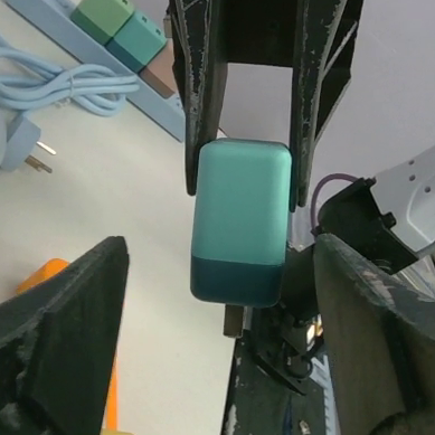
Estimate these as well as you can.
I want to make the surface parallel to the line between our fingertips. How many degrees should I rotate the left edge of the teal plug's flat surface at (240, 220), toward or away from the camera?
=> Turn it 7° toward the camera.
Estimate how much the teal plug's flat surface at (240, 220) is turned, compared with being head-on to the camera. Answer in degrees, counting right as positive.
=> -5
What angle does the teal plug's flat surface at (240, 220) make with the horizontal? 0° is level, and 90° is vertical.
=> 73°.
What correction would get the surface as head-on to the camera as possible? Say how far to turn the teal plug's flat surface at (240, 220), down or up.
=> Turn it 8° up.
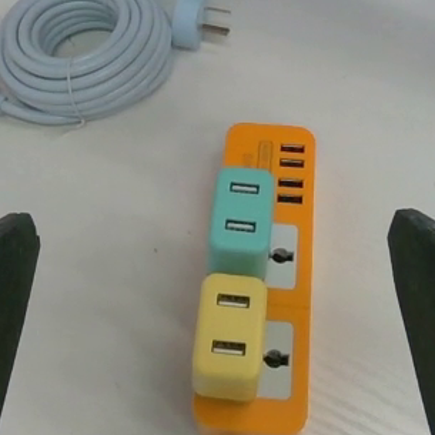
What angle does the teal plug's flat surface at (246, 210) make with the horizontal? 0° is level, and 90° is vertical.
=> 2°.
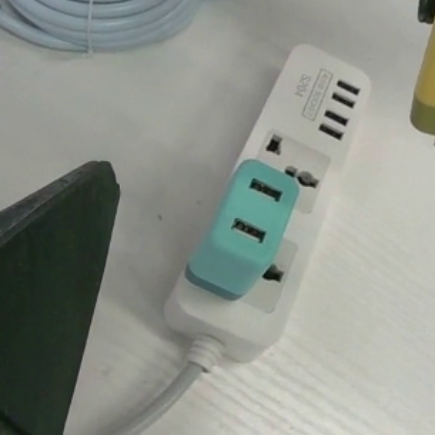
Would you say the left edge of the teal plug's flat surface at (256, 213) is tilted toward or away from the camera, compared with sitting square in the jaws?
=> Toward the camera.
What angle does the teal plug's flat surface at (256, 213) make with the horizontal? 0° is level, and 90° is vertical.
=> 2°.
